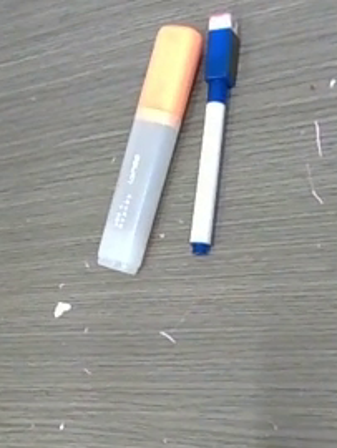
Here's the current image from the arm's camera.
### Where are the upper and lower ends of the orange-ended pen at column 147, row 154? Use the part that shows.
column 184, row 25 and column 115, row 269

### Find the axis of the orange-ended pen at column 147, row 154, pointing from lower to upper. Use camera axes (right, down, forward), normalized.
[0.29, -0.95, 0.09]

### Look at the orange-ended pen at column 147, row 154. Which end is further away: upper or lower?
The upper end

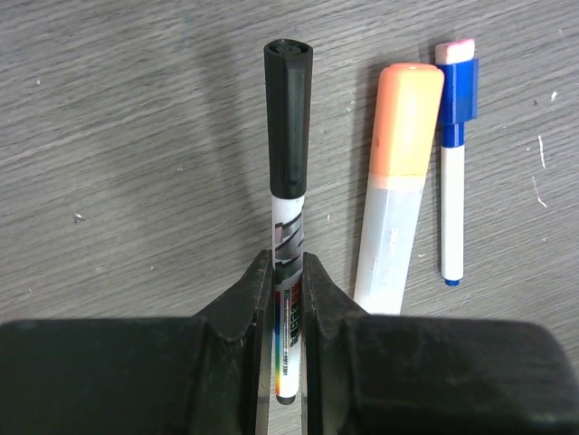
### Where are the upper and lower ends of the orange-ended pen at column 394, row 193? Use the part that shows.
column 416, row 63 and column 374, row 313

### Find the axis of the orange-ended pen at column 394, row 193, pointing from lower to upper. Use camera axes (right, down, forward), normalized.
[0.04, -0.92, -0.40]

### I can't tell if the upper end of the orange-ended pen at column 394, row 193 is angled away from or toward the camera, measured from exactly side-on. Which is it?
Toward the camera

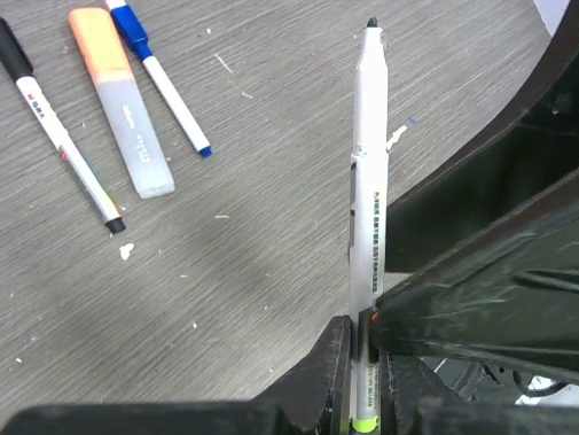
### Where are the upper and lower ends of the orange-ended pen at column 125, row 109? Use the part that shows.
column 86, row 7 and column 158, row 195

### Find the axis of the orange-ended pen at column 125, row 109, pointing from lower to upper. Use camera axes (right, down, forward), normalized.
[-0.32, -0.95, 0.06]

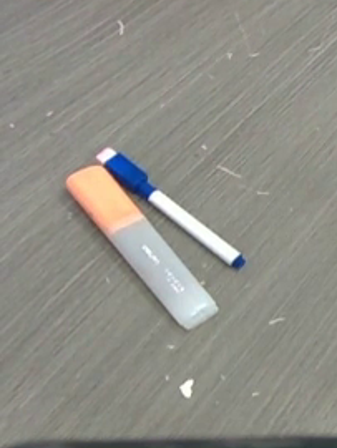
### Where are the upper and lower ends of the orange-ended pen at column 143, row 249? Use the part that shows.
column 78, row 171 and column 203, row 320

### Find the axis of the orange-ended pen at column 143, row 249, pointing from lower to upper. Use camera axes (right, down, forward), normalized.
[-0.55, -0.75, 0.36]

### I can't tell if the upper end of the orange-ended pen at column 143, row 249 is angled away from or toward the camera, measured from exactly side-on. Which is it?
Away from the camera

